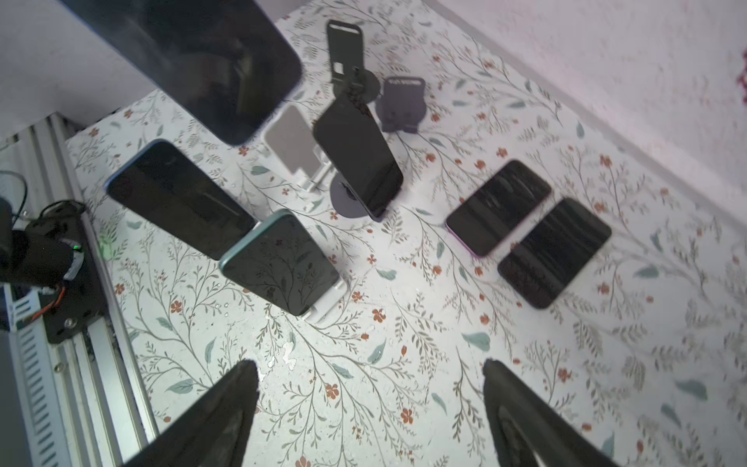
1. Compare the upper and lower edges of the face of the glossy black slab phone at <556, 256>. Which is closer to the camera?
Lower
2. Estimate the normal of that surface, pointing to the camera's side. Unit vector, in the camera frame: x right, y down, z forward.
[-0.09, -0.35, -0.93]
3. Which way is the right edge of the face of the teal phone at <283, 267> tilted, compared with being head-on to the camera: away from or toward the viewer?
Away
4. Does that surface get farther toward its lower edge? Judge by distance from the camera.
Yes
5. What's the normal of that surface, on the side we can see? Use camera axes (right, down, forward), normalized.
[0.66, 0.58, -0.49]
